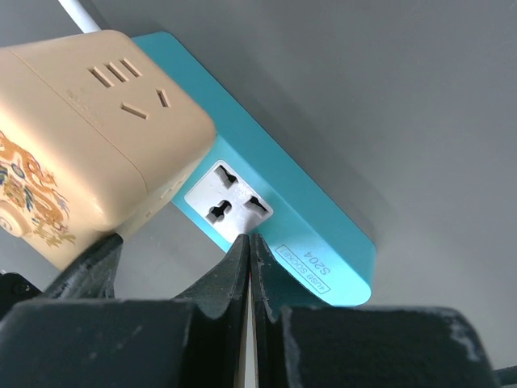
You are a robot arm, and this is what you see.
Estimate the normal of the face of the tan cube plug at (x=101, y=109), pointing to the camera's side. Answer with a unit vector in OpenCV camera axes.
x=0.56, y=-0.48, z=-0.68
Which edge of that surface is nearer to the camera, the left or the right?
left
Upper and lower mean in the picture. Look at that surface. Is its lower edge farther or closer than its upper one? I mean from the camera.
closer
